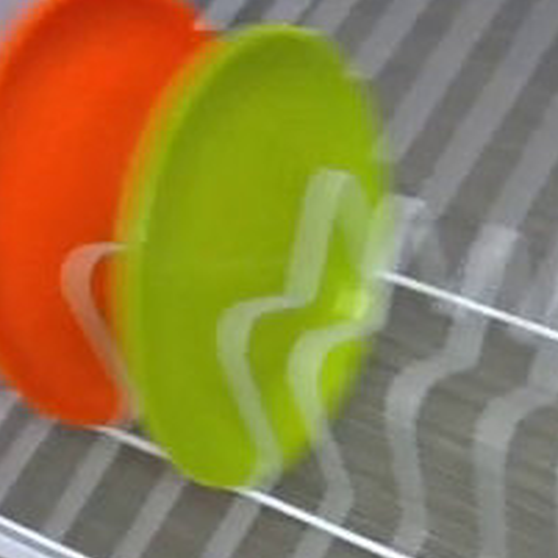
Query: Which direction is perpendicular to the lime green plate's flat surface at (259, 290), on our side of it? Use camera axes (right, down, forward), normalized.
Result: [0.77, 0.11, -0.63]
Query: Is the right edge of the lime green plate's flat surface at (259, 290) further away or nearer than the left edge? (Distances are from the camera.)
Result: Further away
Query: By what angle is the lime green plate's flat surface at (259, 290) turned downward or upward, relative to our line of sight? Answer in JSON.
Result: {"direction": "down", "degrees": 10}
